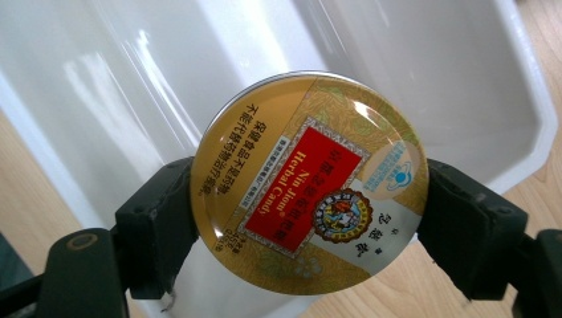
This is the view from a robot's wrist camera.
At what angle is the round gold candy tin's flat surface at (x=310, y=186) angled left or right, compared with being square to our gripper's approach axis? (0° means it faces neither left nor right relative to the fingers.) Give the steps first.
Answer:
Normal (right, down, forward): (0.01, 0.31, -0.95)
Fingers: (-0.01, -0.30, 0.96)
Result: 0°.
